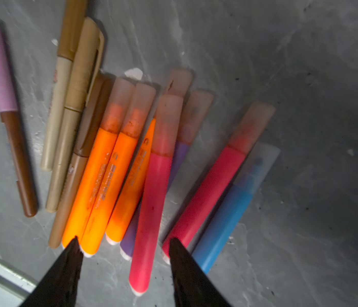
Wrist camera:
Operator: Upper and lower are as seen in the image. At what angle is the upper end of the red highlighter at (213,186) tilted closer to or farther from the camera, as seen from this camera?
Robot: Closer by 3 degrees
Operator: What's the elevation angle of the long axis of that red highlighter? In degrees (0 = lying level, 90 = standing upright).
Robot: 1 degree
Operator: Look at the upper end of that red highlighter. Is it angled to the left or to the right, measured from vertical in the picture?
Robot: Right
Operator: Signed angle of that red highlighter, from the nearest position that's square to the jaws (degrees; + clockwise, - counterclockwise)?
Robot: 32
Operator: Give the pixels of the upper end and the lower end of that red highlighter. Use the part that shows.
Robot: (266,104) and (164,260)
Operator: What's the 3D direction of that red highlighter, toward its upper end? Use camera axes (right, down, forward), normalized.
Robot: (0.53, -0.85, 0.00)
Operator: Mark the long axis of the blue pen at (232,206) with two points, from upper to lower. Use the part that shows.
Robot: (269,144) and (197,266)
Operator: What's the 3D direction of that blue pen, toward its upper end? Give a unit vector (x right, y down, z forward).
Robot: (0.47, -0.88, 0.00)
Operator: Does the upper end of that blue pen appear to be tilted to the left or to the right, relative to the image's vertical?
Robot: Right
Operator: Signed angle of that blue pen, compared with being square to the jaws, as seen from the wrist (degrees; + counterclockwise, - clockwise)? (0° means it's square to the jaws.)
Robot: -28
